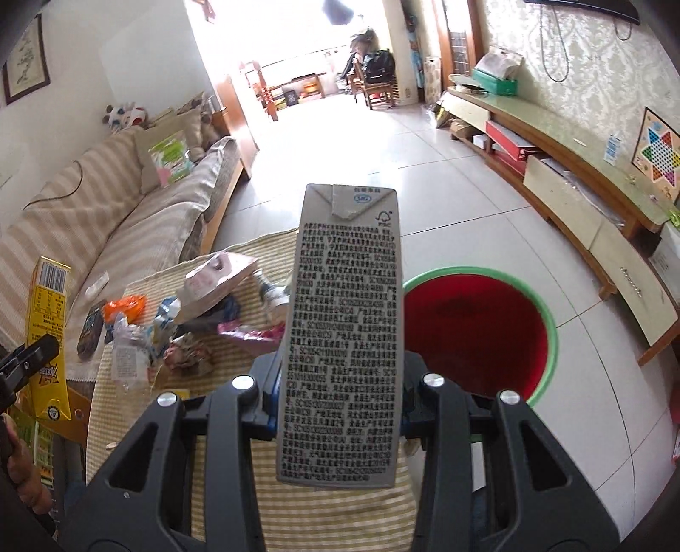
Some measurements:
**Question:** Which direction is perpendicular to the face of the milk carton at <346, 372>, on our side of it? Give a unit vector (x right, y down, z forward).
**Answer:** x=0.10, y=-0.36, z=-0.93

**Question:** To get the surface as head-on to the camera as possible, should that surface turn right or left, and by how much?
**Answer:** turn it 7° left

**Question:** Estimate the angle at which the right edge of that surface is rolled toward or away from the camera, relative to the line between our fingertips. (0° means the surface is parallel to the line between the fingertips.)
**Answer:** 5° away

